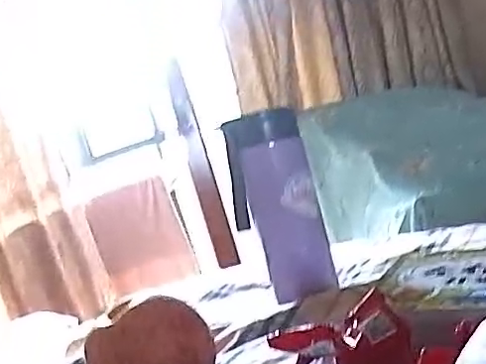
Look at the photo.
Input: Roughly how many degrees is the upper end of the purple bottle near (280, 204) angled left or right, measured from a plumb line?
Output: left by 3 degrees
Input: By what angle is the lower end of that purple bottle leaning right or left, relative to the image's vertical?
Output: right by 18 degrees
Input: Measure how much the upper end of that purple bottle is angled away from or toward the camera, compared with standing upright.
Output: away by 2 degrees
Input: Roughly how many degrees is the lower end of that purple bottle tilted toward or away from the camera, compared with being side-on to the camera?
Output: away by 3 degrees
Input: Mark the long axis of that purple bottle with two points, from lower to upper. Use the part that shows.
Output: (310, 296) and (250, 114)
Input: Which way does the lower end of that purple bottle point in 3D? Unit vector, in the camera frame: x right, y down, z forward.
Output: x=0.32, y=0.95, z=0.00
